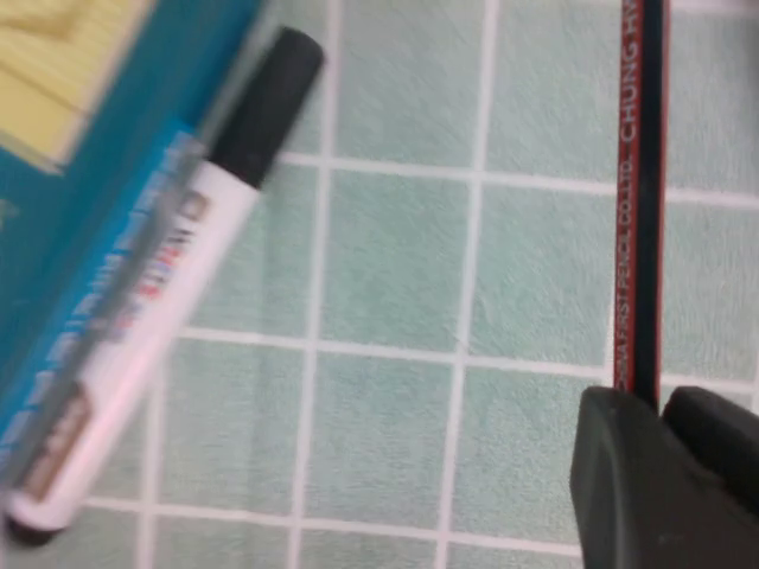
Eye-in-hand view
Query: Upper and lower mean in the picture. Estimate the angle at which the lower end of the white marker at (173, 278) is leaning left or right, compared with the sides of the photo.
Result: Left by 30 deg
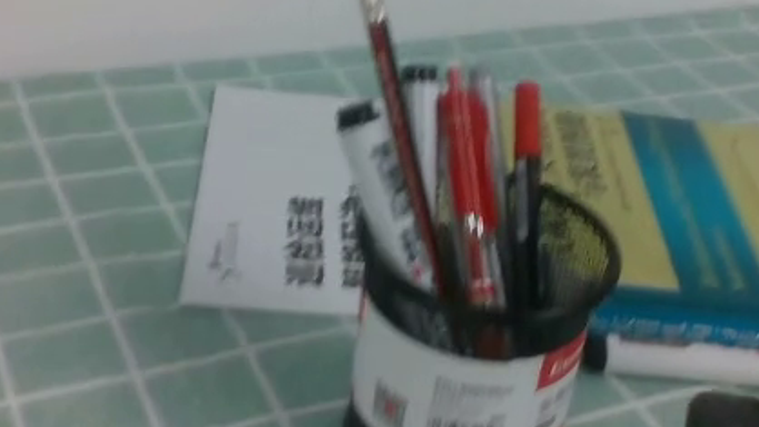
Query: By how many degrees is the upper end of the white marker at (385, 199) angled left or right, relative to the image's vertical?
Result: Left by 20 deg
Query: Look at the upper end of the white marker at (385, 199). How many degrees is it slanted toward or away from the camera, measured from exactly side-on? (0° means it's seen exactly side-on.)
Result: Toward the camera by 20 deg
